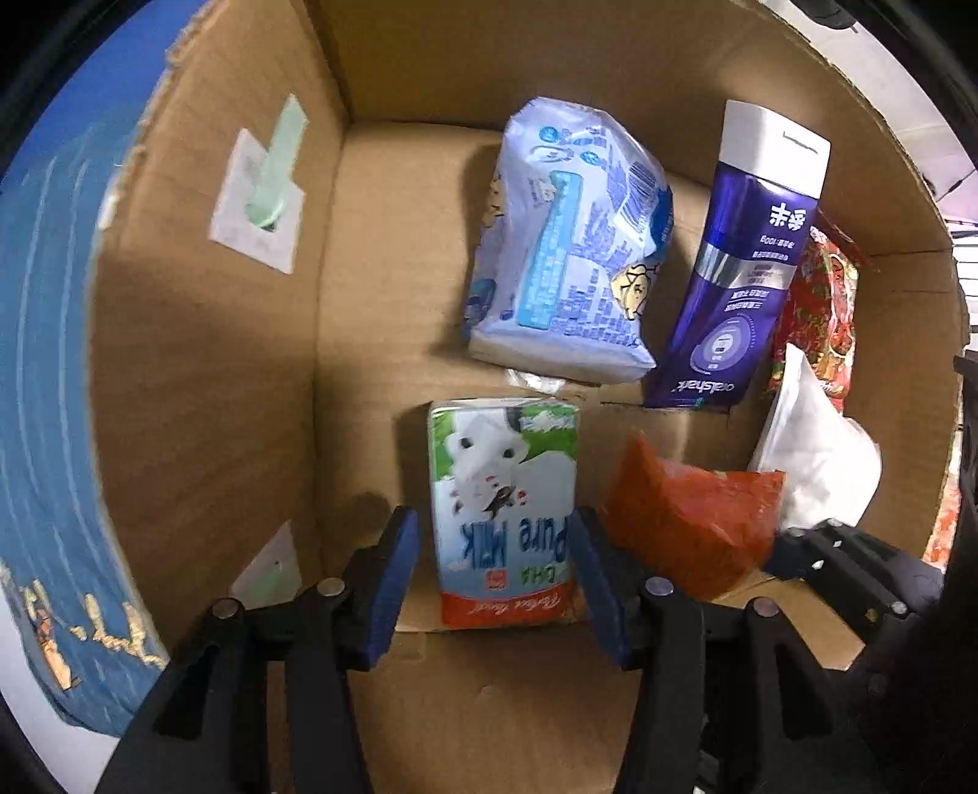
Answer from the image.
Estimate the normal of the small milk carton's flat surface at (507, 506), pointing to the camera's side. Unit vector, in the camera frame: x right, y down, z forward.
x=0.12, y=0.15, z=-0.98
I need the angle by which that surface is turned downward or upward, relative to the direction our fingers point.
up by 4 deg
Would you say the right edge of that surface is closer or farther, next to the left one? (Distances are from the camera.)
farther
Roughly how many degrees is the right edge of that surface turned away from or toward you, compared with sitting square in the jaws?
away by 7 deg
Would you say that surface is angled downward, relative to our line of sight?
yes
